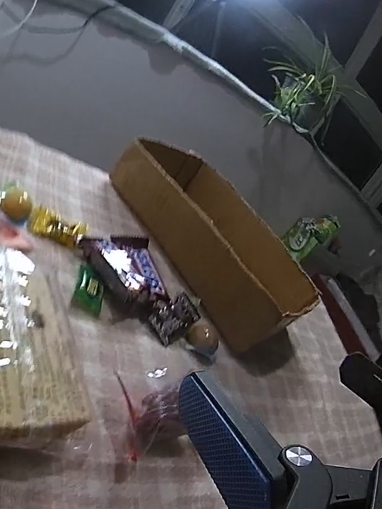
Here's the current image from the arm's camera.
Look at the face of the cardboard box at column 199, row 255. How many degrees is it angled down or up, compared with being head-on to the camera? 10° down.
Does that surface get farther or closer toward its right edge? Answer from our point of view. Closer.
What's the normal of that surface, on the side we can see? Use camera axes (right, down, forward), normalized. (-0.62, 0.14, -0.77)
